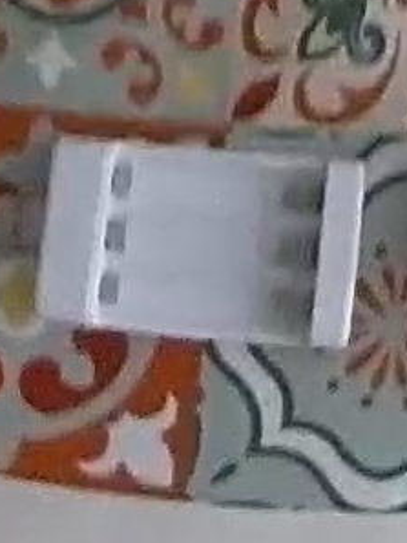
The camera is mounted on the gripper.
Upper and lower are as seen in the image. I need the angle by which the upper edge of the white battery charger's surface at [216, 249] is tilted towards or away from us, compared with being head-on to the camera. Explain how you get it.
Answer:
Normal (right, down, forward): (-0.05, 0.07, -1.00)
Result: 3° towards
